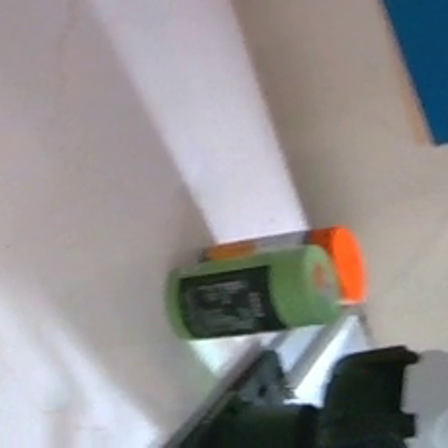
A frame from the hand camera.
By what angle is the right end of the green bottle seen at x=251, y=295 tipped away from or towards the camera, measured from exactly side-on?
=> 27° towards the camera
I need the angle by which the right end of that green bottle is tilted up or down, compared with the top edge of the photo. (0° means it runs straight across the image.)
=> 11° up
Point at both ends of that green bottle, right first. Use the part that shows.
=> x=336, y=279 and x=167, y=311
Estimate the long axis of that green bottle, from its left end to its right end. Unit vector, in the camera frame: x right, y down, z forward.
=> [0.86, -0.22, -0.46]
